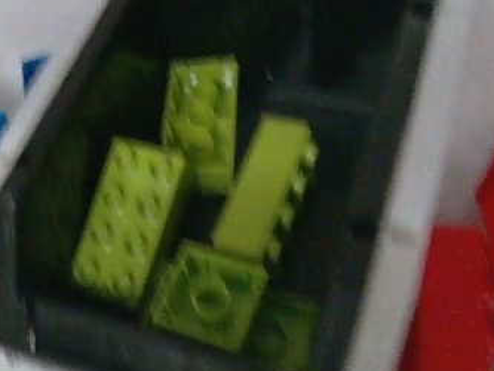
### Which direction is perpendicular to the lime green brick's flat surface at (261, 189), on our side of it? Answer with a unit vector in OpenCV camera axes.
[-0.05, -0.58, -0.81]

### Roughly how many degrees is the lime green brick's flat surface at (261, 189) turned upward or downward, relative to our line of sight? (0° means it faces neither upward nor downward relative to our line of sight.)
upward by 35°

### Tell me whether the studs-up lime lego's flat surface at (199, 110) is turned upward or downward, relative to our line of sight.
upward

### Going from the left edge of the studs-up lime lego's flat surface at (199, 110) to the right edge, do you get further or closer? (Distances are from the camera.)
closer

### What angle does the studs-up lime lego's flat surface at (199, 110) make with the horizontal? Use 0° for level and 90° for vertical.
3°

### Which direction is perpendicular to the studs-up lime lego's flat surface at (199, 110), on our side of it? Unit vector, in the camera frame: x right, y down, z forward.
[-0.08, -0.54, -0.84]

